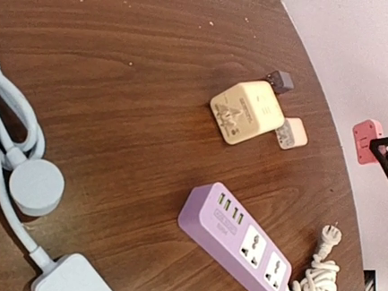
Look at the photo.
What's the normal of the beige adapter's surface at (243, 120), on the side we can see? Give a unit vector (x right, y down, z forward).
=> (-0.66, 0.24, -0.71)
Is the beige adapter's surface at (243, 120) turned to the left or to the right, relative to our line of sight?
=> left
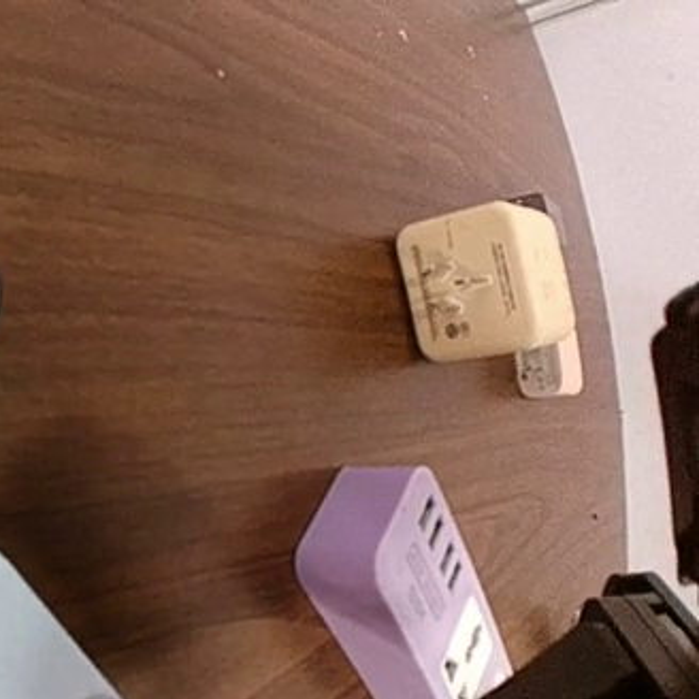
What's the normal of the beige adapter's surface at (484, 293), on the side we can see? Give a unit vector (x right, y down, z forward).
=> (-0.52, 0.12, -0.84)
